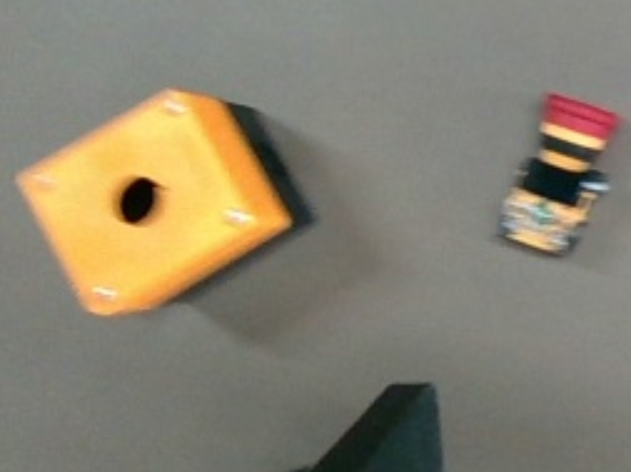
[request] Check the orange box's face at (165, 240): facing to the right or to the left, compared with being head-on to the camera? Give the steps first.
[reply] Normal (right, down, forward): x=-0.42, y=0.00, z=-0.91
Result: Left.
